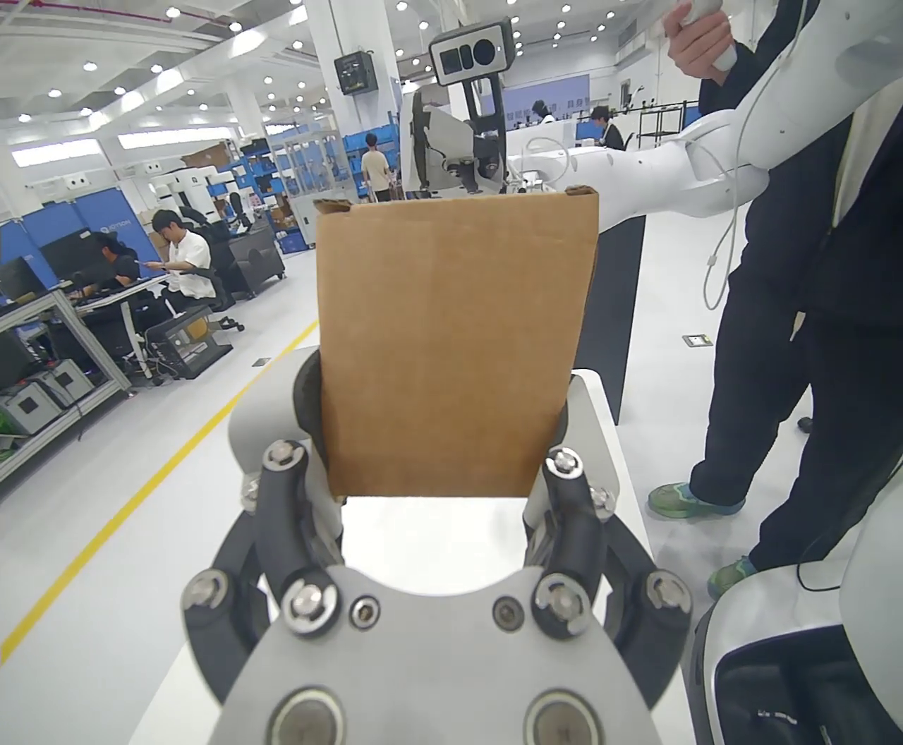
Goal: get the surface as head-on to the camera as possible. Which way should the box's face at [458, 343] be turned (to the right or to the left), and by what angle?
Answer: Turn it to the left by 5 degrees.
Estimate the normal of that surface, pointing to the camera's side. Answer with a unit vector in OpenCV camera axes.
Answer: x=0.07, y=0.15, z=-0.99
